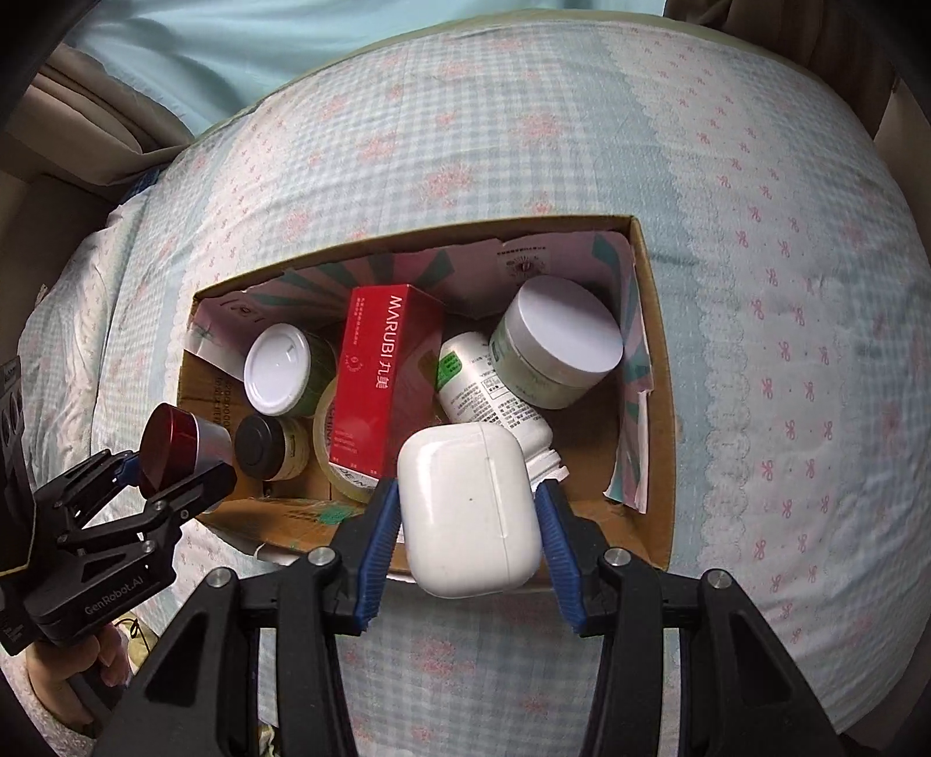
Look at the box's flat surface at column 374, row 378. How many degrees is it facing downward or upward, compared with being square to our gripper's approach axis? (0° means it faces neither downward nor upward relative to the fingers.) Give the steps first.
Normal (right, down, forward): (-0.41, -0.09, -0.91)
Fingers: (0.00, -0.20, 0.98)
Result: 17° up.
